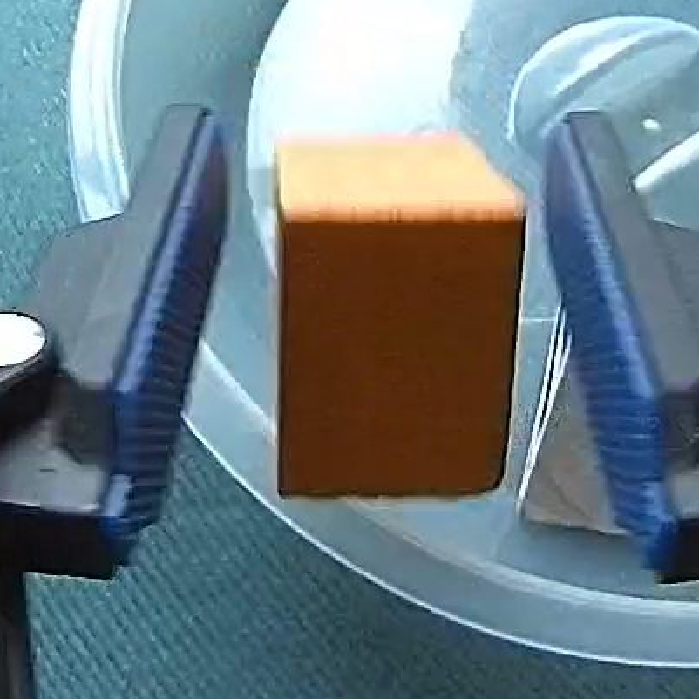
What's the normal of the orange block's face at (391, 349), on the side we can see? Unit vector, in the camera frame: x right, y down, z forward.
[0.05, 0.47, -0.88]
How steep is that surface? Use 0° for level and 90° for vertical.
49°
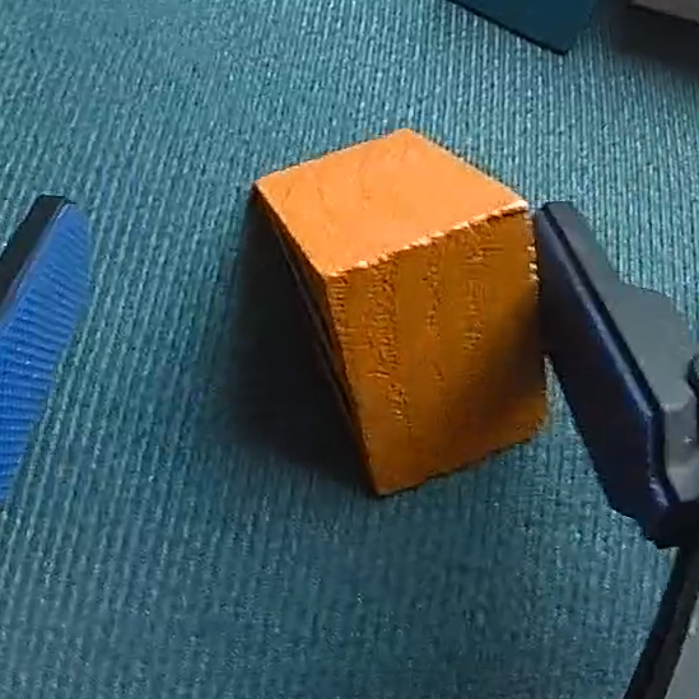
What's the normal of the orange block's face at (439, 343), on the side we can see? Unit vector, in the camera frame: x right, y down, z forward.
[0.31, 0.49, -0.82]
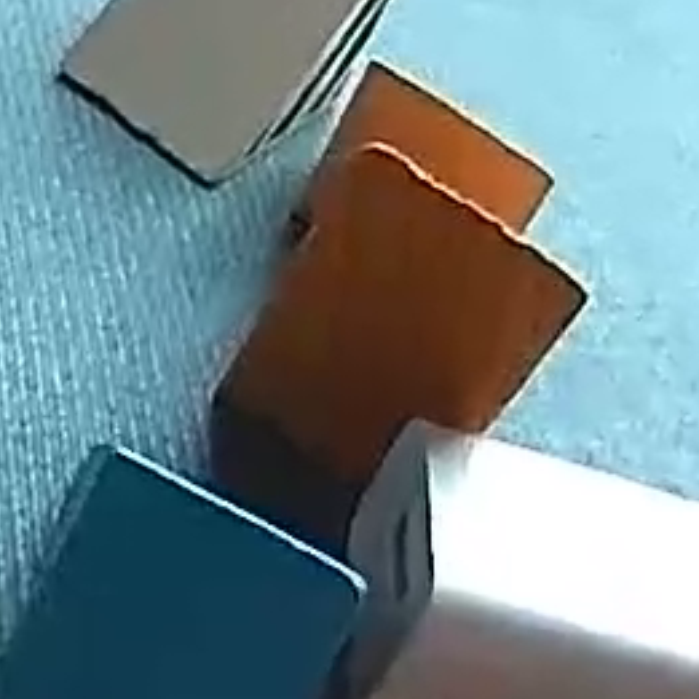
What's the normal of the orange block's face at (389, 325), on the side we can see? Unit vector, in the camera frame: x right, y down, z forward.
[-0.30, 0.49, -0.82]
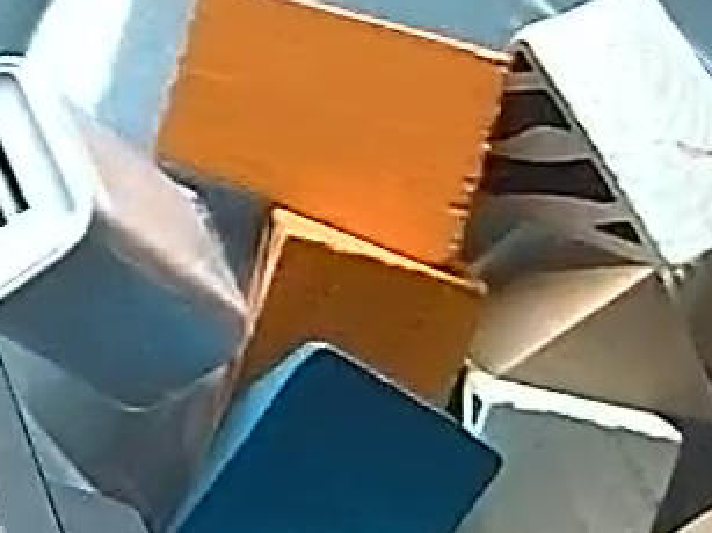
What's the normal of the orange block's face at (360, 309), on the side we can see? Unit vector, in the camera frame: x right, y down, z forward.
[0.13, 0.16, -0.98]
